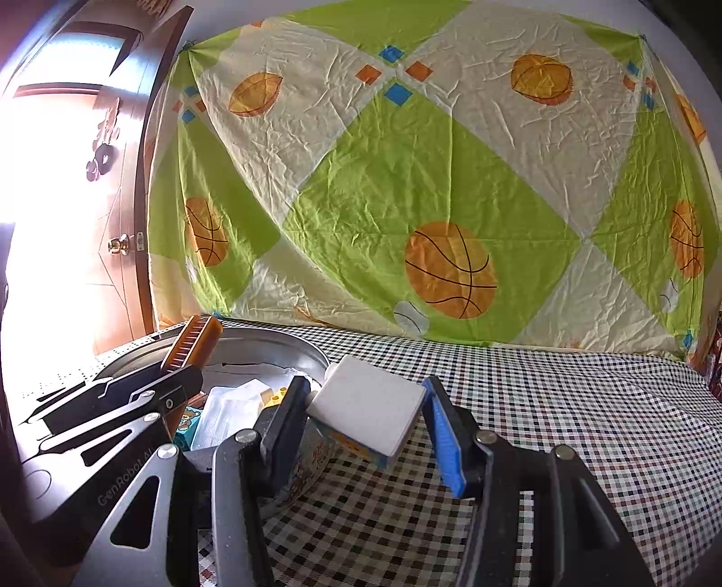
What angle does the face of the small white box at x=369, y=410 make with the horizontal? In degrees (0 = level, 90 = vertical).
33°
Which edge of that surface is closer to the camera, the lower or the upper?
Lower
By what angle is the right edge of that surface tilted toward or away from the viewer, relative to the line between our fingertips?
4° toward
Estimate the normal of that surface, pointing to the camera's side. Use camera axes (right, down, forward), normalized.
[-0.08, -0.71, -0.70]
